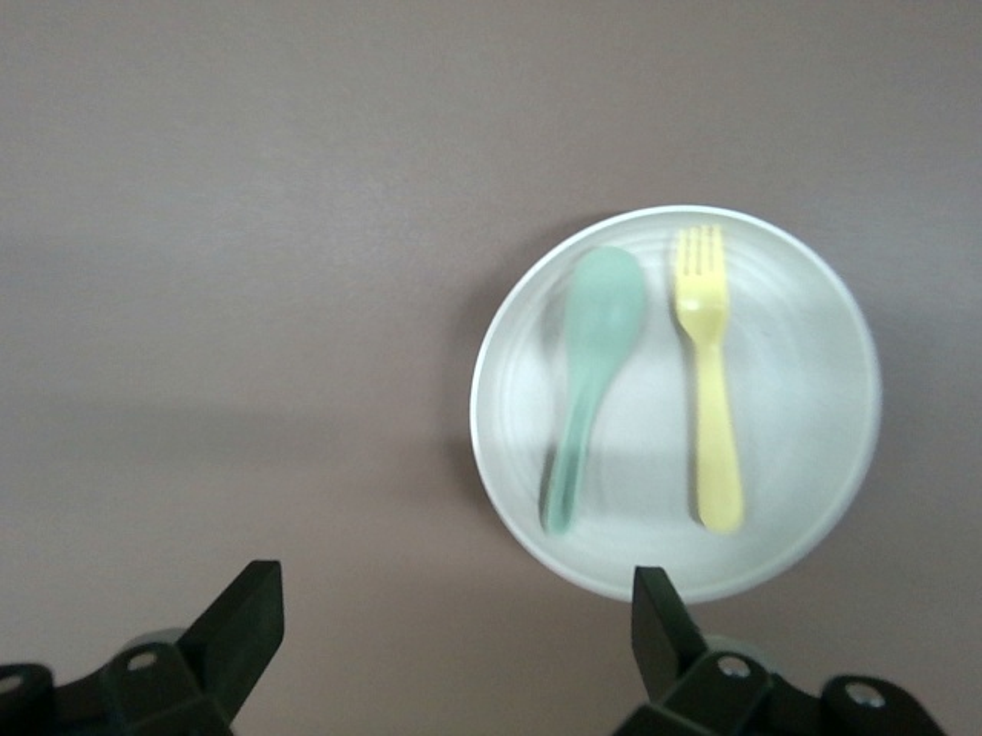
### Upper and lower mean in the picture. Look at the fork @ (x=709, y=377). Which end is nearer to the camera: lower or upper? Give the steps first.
Ends: upper (x=695, y=226); lower (x=723, y=531)
Axis, lower to upper (right, down, forward): x=-0.15, y=-0.98, z=-0.15
Result: Upper

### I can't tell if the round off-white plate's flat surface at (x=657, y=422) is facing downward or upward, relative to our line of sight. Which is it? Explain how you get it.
Normal (right, down, forward): x=-0.02, y=0.16, z=-0.99
Result: Down

